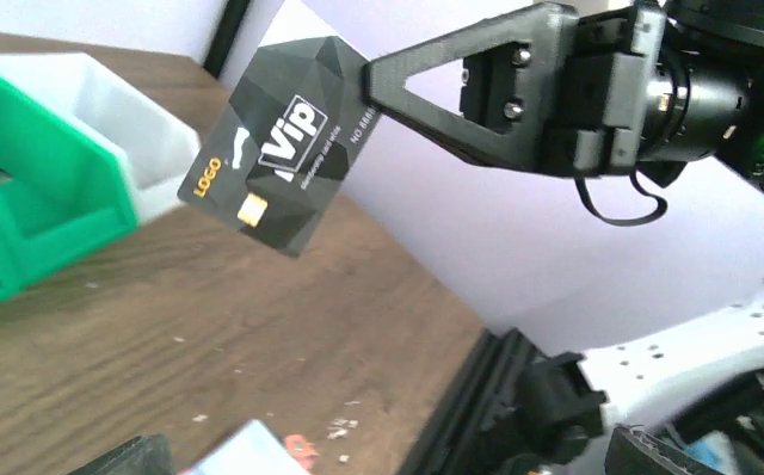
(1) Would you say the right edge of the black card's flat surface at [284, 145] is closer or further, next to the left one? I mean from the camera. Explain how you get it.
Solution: Normal (right, down, forward): [0.36, 0.20, -0.91]
Result: further
